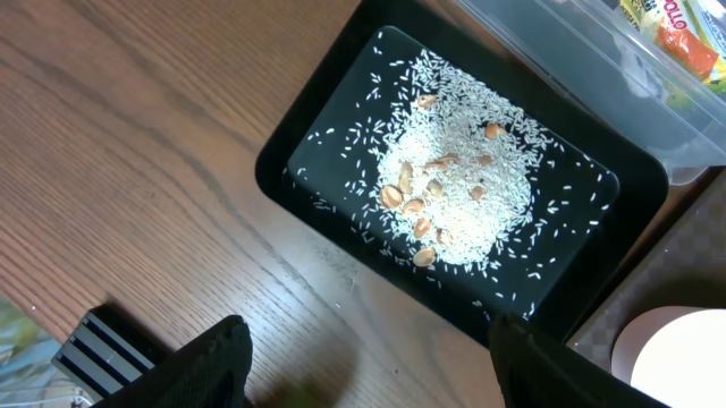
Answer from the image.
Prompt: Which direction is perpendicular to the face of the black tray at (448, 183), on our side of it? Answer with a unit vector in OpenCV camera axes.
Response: (-0.07, 0.02, -1.00)

